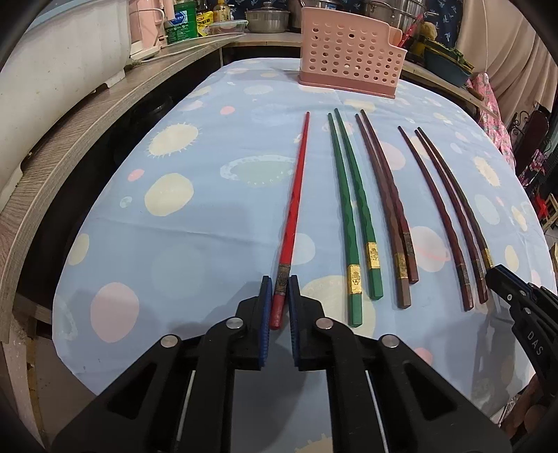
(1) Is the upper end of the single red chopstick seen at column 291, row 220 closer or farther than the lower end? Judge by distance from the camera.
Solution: Farther.
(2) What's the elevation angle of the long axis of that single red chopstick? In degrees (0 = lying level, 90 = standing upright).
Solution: 0 deg.
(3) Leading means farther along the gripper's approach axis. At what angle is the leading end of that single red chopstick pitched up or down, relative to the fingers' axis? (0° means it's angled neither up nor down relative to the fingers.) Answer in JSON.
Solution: {"direction": "up", "degrees": 42}
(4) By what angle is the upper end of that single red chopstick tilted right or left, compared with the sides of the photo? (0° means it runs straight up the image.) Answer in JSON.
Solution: {"direction": "right", "degrees": 9}
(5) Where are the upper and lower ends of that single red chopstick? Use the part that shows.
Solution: column 307, row 111 and column 273, row 329
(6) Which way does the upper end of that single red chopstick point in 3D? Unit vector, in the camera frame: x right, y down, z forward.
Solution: [0.16, -0.83, 0.53]
